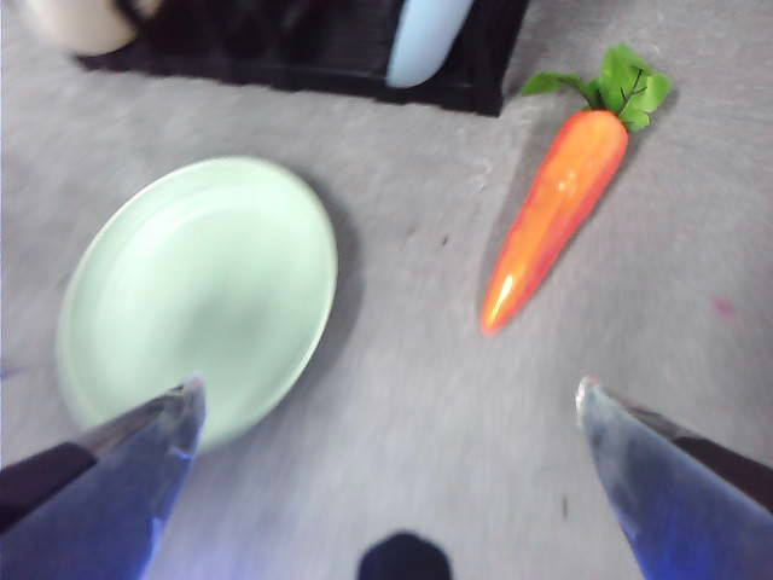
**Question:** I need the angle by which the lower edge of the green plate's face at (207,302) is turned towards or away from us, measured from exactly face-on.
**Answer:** towards us by 23°

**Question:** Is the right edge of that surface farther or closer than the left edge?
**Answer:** closer

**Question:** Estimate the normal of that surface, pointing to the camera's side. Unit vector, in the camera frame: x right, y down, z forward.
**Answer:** x=-0.28, y=-0.35, z=-0.89

